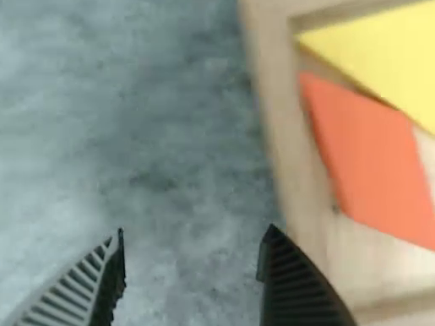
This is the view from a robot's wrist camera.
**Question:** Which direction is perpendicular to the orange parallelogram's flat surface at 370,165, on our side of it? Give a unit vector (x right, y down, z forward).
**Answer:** x=0.15, y=0.20, z=-0.97

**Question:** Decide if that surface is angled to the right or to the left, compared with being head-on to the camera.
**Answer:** right

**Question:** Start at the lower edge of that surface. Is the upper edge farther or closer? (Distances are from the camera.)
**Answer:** closer

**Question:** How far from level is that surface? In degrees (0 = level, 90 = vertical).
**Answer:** 1 degree

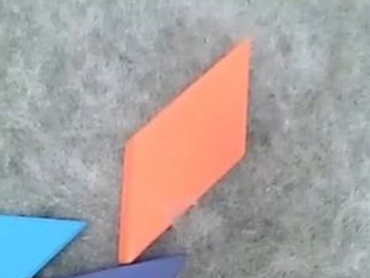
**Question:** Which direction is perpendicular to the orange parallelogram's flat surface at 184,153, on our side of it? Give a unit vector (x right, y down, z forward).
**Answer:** x=0.39, y=-0.21, z=-0.90

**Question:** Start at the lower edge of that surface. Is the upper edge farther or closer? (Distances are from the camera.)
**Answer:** farther

